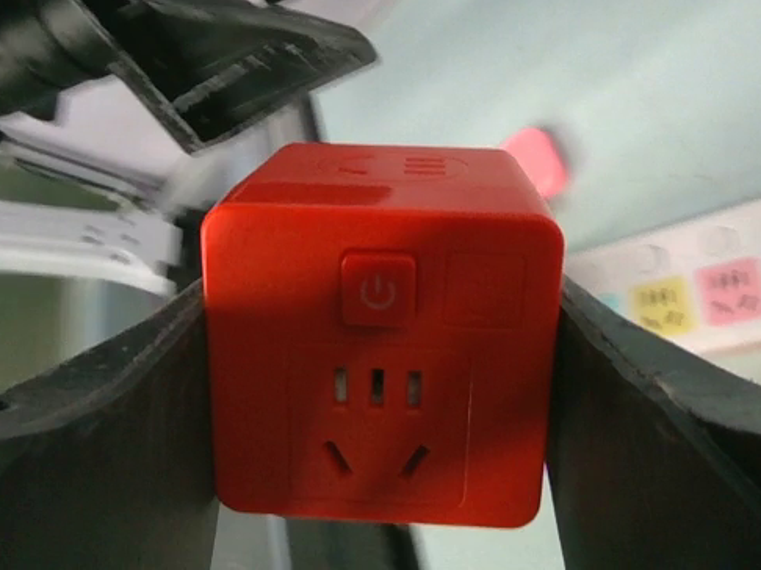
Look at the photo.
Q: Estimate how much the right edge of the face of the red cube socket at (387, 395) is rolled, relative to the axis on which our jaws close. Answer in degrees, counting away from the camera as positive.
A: -3
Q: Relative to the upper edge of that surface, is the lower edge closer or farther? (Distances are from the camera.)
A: Farther
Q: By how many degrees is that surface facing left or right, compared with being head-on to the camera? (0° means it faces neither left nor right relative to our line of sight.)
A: Left by 3 degrees
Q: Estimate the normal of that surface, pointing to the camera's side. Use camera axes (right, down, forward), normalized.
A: x=-0.06, y=0.30, z=-0.95
